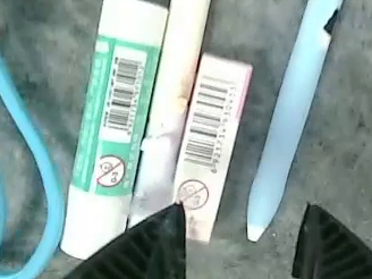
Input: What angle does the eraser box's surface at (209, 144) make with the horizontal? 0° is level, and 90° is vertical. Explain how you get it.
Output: Normal (right, down, forward): (-0.04, 0.17, -0.99)
Up: (-0.02, 0.17, -0.99)
Result: 1 degree.
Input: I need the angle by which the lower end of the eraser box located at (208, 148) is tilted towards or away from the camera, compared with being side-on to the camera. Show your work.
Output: Ends: lower (190, 240); upper (225, 57)
Axis, upper to lower (right, down, forward): (-0.17, 0.97, 0.17)
Result: Away from the camera by 11 degrees.
